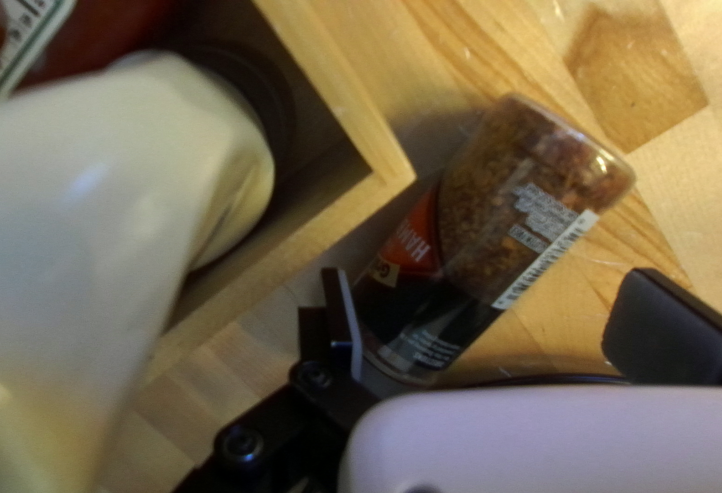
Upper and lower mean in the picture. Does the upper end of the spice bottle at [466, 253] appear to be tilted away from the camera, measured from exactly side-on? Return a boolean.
false

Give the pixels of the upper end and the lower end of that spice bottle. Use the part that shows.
[581, 130] and [368, 359]

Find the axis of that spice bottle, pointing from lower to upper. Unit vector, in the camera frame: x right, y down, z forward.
(0.58, -0.74, -0.33)

